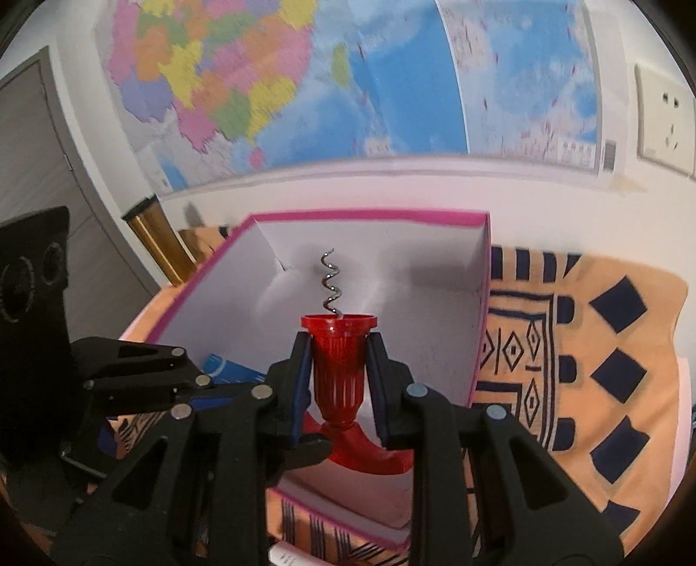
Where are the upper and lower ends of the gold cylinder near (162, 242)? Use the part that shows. (139, 202) and (186, 281)
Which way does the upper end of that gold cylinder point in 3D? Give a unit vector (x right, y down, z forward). [-0.17, -0.72, -0.68]
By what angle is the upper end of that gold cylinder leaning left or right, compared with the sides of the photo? 31° left.
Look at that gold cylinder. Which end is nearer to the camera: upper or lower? Upper.
